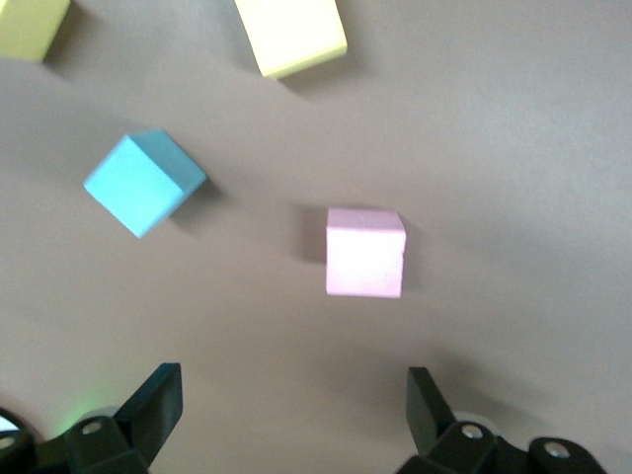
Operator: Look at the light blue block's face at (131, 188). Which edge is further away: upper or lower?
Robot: The lower edge
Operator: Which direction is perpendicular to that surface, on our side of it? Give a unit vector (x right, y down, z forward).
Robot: (-0.05, 0.33, -0.94)
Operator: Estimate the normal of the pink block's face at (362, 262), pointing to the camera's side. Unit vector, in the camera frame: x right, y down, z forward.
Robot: (-0.07, 0.34, -0.94)
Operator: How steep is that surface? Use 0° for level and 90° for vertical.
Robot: 0°
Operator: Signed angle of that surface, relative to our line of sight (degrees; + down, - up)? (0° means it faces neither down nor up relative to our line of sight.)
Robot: 24
